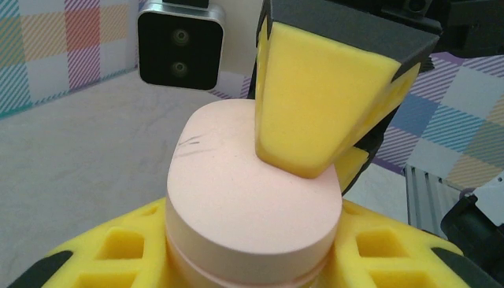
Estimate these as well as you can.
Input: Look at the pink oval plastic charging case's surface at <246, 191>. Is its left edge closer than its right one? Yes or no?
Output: yes
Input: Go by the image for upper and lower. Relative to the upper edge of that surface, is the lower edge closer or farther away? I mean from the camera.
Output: closer
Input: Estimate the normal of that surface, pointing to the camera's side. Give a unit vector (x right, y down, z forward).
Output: x=0.12, y=-0.78, z=-0.61
